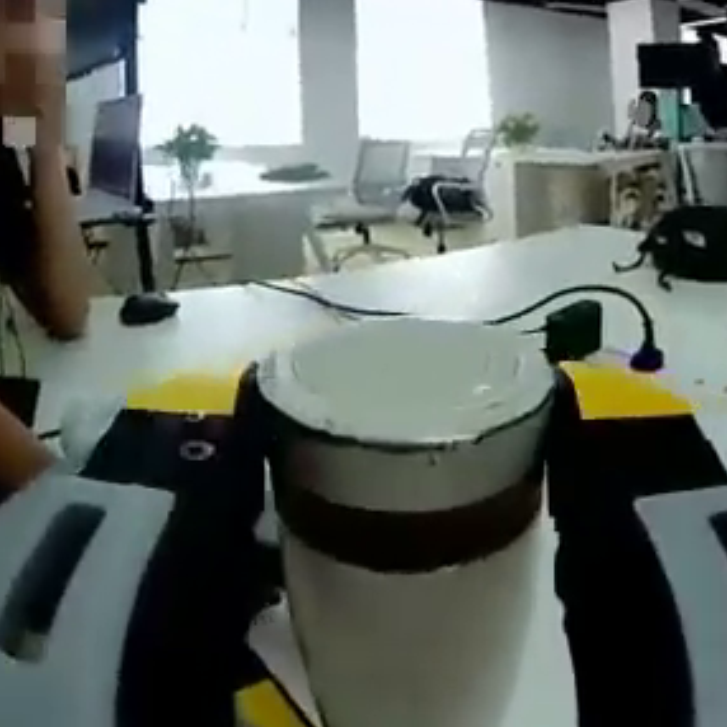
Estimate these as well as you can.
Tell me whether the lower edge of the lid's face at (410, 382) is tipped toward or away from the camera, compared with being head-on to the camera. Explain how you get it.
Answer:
Normal (right, down, forward): (-0.04, -0.84, -0.54)
Result: toward
